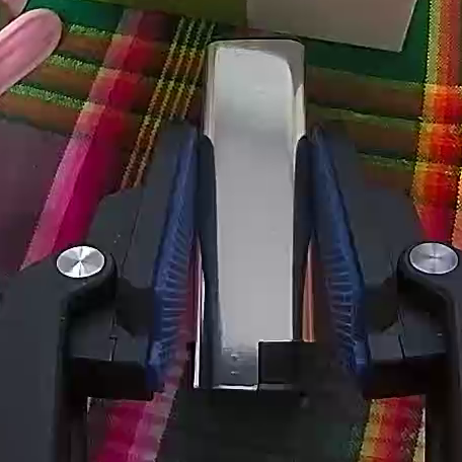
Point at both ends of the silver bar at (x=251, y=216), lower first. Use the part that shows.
(x=243, y=390) and (x=259, y=39)

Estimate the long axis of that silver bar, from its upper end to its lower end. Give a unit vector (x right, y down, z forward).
(-0.06, 0.95, -0.31)

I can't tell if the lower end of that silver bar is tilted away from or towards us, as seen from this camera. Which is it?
towards us

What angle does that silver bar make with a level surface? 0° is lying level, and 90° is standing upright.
2 deg

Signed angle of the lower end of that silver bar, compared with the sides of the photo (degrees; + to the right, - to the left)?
-3

